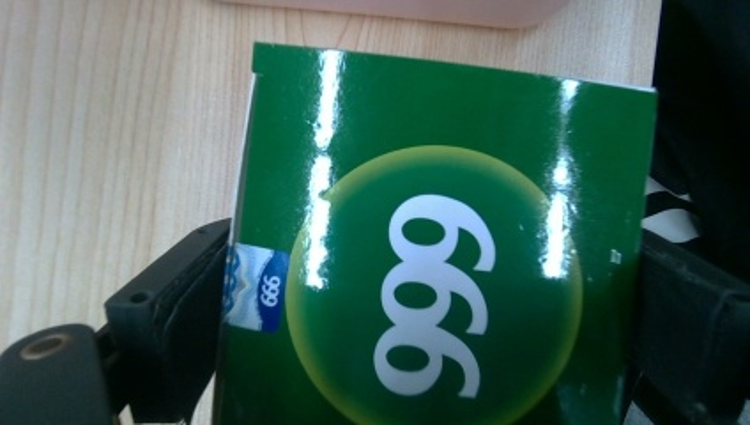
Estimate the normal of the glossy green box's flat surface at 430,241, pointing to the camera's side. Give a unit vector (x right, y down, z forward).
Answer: (-0.02, 0.02, -1.00)
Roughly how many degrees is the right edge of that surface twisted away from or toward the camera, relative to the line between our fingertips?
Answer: 1° toward the camera
